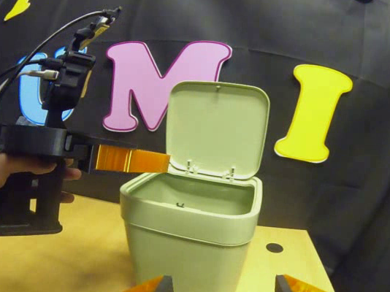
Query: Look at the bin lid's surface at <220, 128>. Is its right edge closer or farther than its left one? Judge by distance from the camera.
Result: Closer
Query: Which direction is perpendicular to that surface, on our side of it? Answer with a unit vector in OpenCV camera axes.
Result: x=-0.28, y=0.21, z=-0.94
